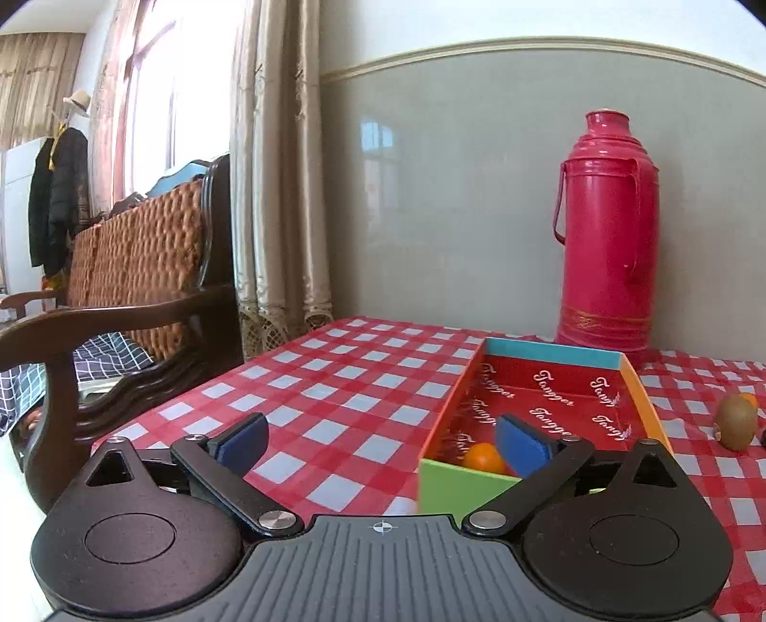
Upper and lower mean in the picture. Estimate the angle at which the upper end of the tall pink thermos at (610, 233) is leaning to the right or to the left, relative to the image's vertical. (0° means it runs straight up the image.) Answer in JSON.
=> {"direction": "none", "degrees": 0}
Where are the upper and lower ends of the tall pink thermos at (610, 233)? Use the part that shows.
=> (600, 109) and (602, 358)
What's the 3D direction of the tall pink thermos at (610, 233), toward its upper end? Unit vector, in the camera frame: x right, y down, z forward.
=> x=-0.06, y=-0.97, z=-0.22
